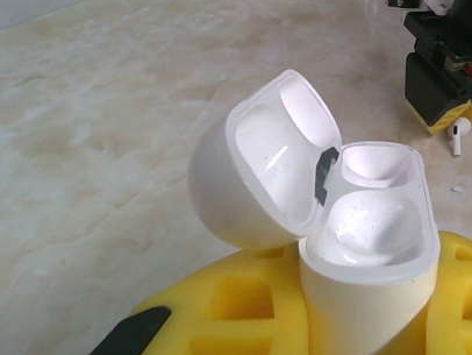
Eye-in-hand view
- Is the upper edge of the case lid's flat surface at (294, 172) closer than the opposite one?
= Nope.
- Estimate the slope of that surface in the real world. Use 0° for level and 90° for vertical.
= 57°.
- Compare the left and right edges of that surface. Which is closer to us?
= The left edge.
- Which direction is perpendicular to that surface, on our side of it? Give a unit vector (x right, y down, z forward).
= x=0.74, y=-0.48, z=-0.46
